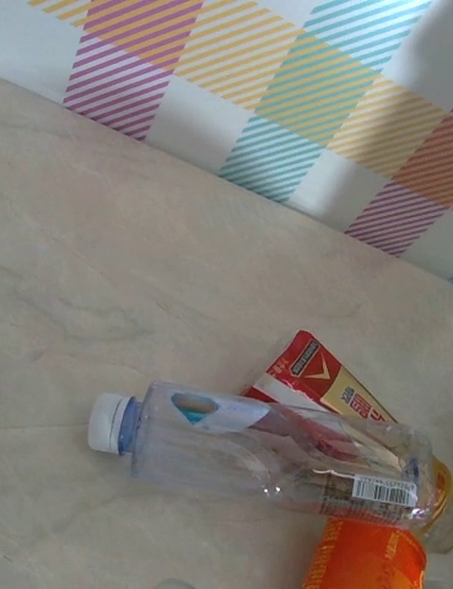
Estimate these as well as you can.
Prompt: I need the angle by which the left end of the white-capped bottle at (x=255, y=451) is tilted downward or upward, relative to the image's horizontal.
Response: Upward by 12°.

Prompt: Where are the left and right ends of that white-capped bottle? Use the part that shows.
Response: (x=91, y=415) and (x=436, y=491)

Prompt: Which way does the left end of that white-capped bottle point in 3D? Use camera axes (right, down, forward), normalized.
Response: x=-0.98, y=-0.17, z=0.13

